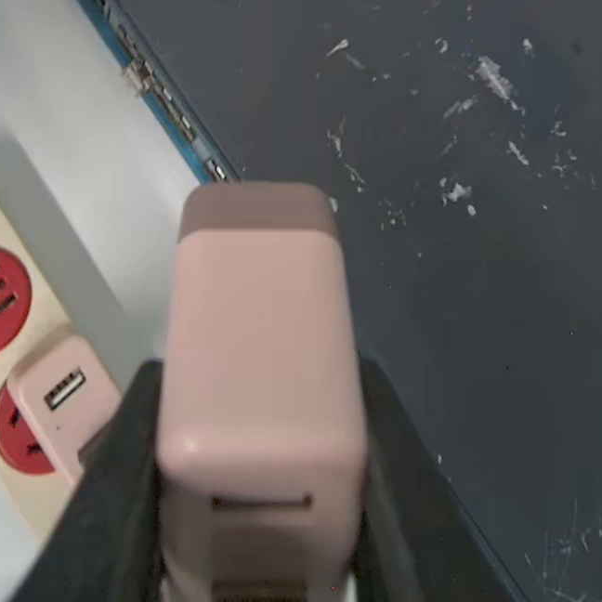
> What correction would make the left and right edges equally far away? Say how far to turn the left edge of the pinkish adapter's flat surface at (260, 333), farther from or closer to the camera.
Turn it farther from the camera by 1 degree.
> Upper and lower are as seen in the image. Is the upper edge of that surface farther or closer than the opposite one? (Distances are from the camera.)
Farther.
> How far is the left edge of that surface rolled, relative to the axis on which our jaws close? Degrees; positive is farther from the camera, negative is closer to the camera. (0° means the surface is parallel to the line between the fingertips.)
0
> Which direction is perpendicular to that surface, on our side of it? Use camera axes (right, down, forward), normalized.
(0.04, -0.67, -0.75)
